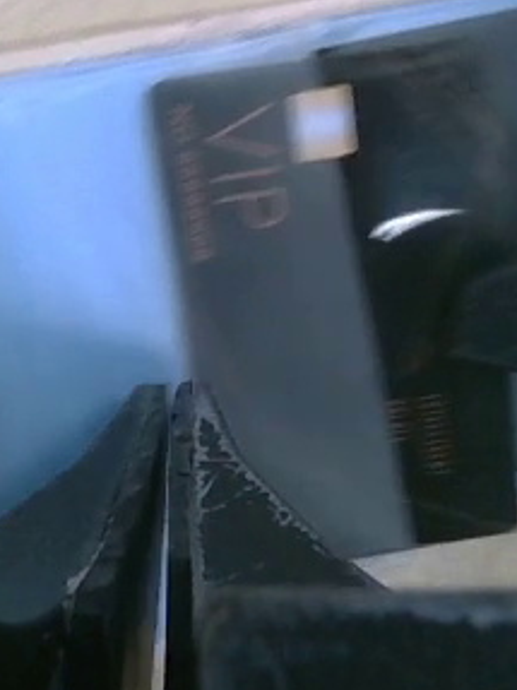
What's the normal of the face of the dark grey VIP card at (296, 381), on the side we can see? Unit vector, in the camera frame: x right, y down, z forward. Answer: x=0.40, y=0.18, z=-0.90
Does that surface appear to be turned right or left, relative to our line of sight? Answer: Right.
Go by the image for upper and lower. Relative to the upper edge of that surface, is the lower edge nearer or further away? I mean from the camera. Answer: Further away.
